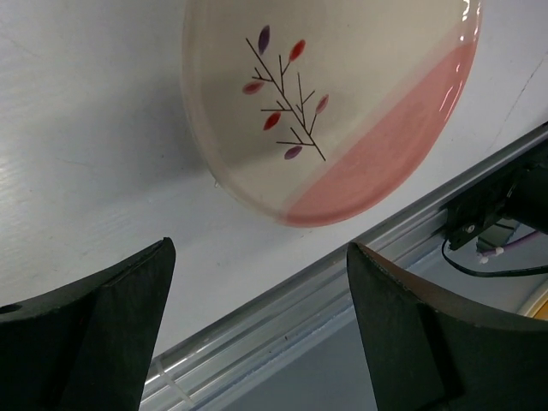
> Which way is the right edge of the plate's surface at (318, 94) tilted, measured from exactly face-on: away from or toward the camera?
away from the camera
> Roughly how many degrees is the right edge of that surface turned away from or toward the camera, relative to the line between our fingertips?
away from the camera by 28 degrees
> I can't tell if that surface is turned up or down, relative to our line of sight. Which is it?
down
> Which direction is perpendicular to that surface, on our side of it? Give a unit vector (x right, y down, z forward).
(0.46, 0.42, -0.78)
